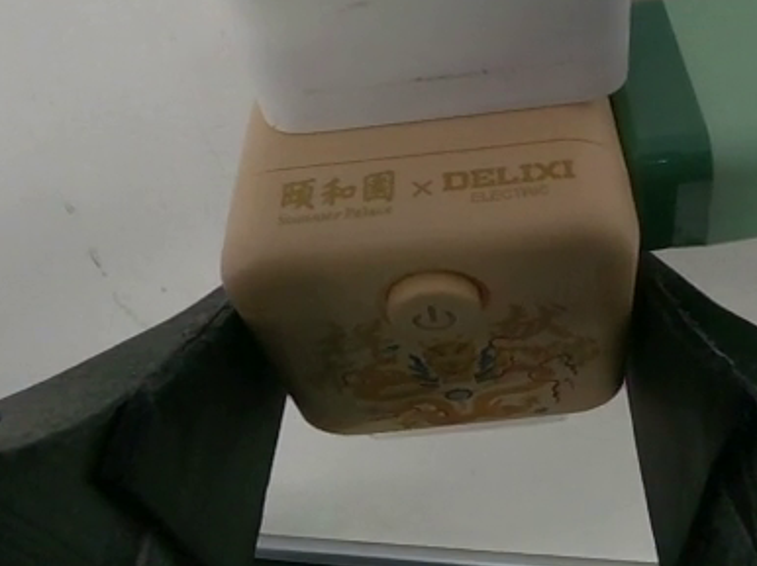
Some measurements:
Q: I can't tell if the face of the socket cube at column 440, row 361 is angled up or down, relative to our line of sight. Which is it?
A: Down.
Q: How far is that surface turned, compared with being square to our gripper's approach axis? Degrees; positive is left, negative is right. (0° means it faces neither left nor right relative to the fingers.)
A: -3
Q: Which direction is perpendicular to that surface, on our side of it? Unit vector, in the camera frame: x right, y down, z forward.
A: (-0.04, 0.79, -0.61)
